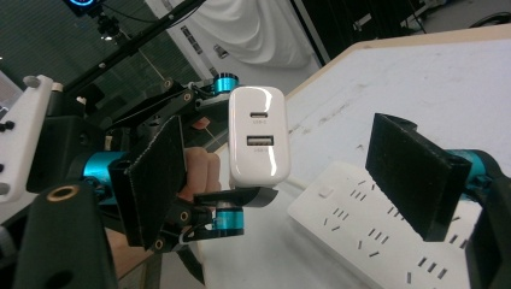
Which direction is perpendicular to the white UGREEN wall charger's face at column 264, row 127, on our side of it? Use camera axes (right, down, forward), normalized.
x=0.04, y=-0.27, z=-0.96

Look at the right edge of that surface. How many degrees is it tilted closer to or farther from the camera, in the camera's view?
farther from the camera by 4°

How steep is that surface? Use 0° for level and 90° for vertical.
56°

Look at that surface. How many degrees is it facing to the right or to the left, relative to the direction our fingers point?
to the right by 2°

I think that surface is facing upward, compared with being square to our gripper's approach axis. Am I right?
yep

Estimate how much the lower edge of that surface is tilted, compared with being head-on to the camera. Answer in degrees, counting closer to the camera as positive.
19

